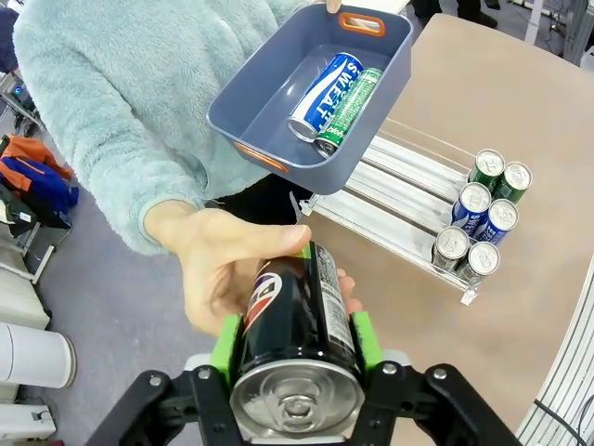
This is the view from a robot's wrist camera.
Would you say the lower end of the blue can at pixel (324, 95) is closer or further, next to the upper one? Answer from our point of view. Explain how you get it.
Ends: lower (296, 136); upper (352, 55)
Axis, upper to lower (right, down, forward): [-0.52, 0.84, -0.15]
Result: closer

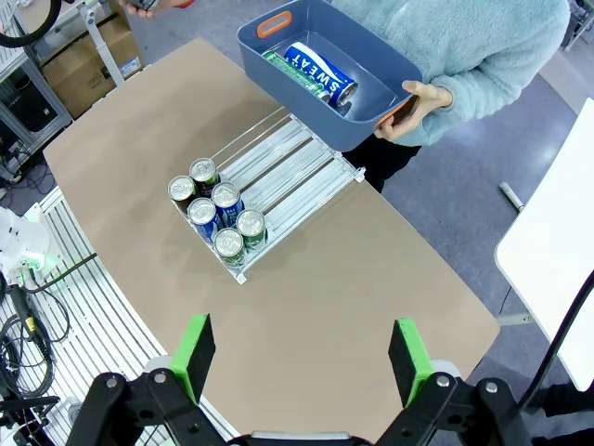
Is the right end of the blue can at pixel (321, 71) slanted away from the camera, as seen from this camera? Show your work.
Ends: right (353, 96); left (289, 46)
Axis, left to right (right, down, forward): [0.69, 0.71, -0.16]
Result: no

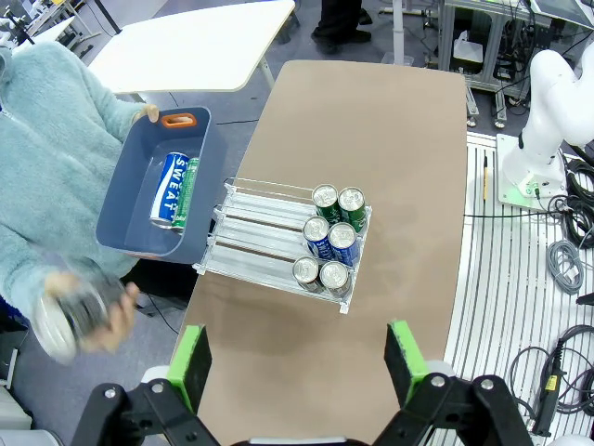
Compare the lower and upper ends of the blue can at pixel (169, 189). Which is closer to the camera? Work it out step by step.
Ends: upper (180, 153); lower (159, 226)
Axis, lower to upper (right, down, forward): [0.18, -0.96, 0.22]
Result: the lower end

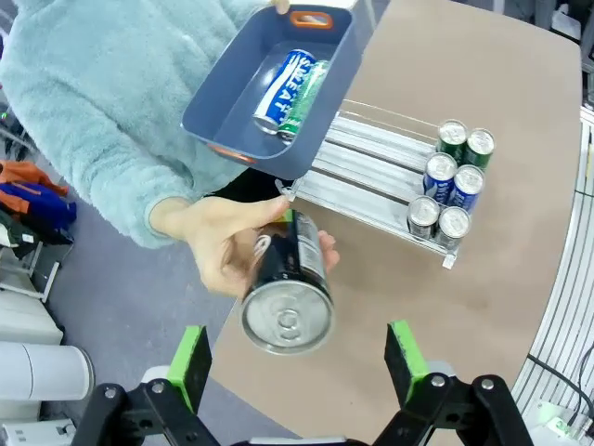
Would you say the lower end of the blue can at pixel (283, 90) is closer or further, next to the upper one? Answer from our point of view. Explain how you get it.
Ends: lower (262, 130); upper (304, 51)
Axis, upper to lower (right, down, forward): [-0.39, 0.91, -0.14]
Result: closer

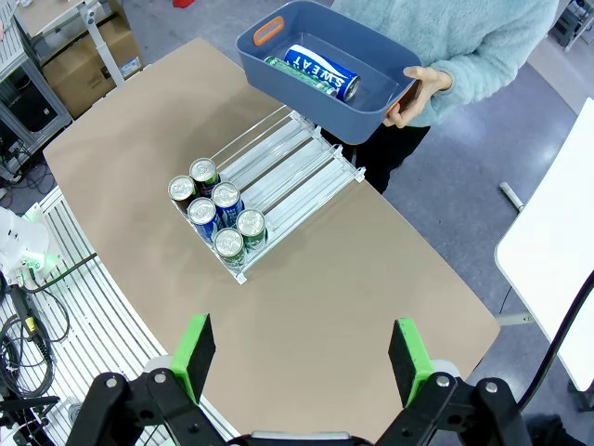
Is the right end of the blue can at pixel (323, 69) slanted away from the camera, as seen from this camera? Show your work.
Ends: right (357, 89); left (287, 50)
Axis, left to right (right, down, forward): [0.81, 0.57, -0.15]
Result: no

